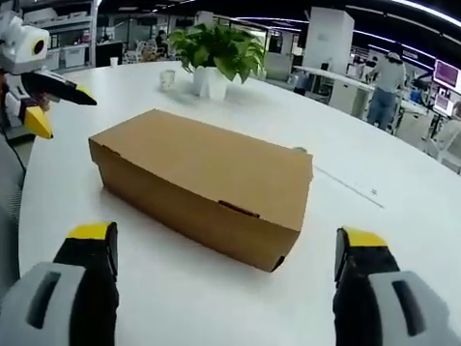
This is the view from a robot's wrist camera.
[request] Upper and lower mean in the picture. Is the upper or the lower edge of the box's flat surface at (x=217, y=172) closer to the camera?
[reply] Lower
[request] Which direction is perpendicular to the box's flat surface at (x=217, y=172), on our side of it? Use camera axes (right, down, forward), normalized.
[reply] (0.12, -0.80, -0.59)
